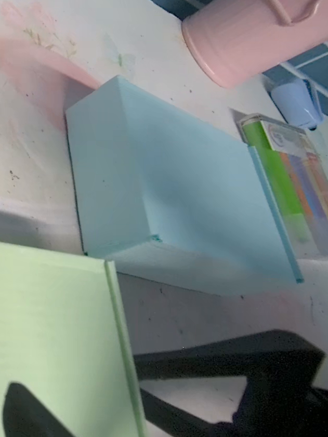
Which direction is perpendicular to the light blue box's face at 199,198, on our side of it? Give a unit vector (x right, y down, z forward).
[0.86, -0.29, -0.42]
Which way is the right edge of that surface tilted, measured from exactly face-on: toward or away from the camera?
Away.
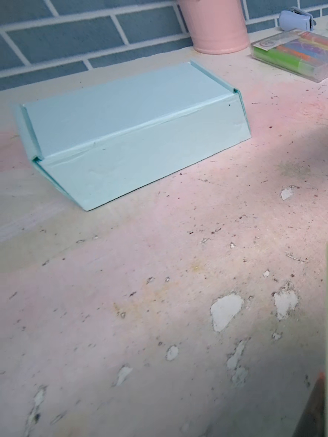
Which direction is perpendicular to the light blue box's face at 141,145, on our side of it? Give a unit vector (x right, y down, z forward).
[0.25, 0.44, -0.86]
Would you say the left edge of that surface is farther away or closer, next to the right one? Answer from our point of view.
Closer.
